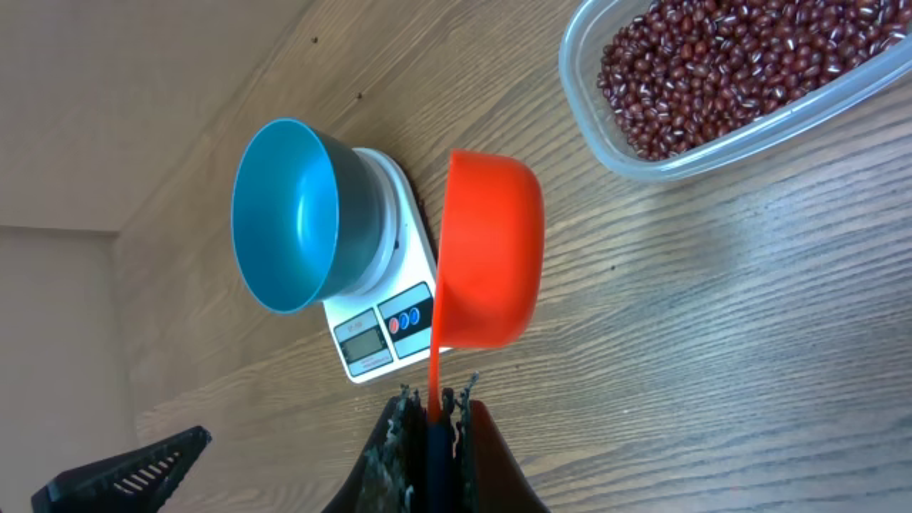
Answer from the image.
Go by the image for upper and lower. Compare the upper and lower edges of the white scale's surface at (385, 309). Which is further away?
lower
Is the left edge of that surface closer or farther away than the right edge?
farther away
